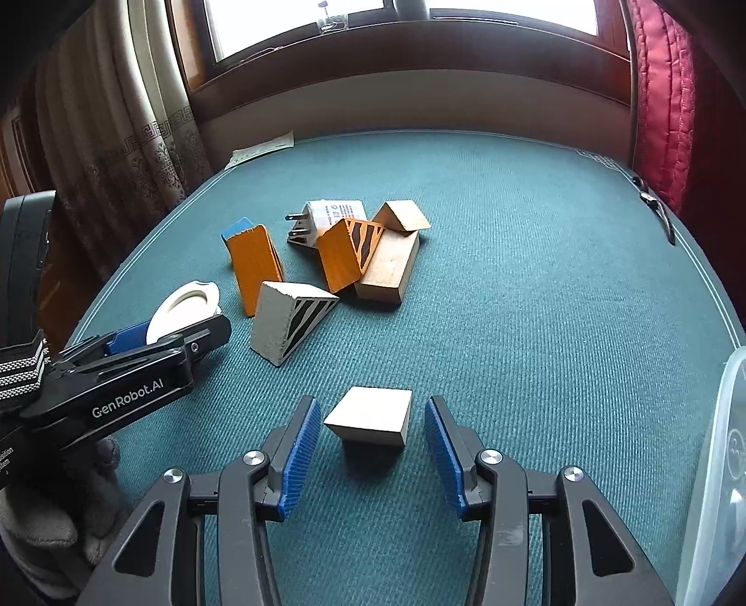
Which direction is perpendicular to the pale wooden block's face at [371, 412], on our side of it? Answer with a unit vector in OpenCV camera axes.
[-0.02, -0.97, -0.26]

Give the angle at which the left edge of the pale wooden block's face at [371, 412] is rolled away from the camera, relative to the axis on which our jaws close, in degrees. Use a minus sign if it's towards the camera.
1

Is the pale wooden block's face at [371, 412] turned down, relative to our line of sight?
no

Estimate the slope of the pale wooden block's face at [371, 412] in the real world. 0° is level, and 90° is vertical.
33°

